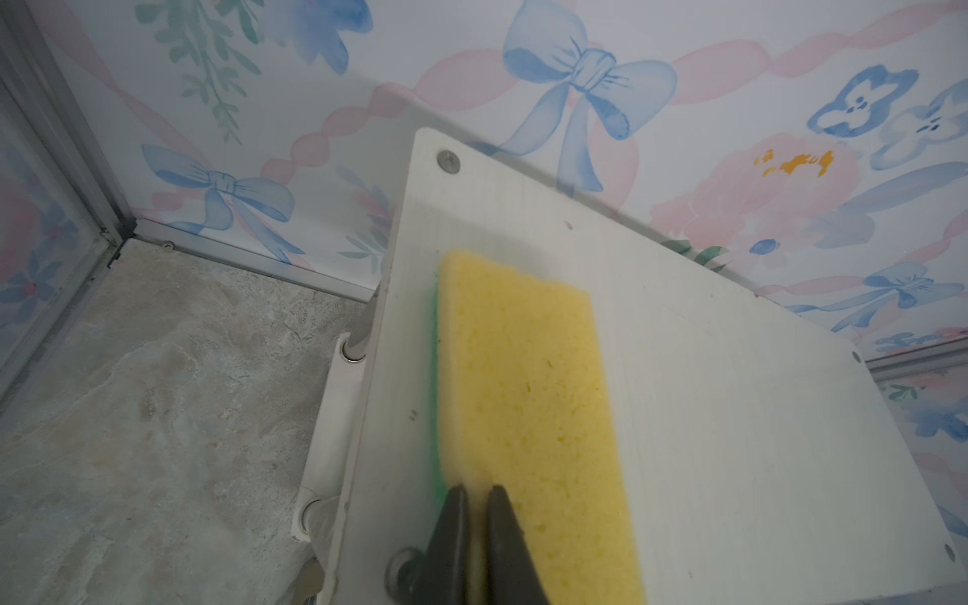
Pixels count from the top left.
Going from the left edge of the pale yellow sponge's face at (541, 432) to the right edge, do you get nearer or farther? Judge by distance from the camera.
Farther
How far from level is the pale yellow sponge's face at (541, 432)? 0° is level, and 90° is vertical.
1°
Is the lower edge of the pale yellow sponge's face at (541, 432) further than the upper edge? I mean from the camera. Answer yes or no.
No
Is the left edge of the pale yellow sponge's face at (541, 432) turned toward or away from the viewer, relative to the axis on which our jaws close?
Toward
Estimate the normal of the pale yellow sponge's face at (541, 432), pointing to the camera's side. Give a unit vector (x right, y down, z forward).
x=0.48, y=-0.41, z=-0.78
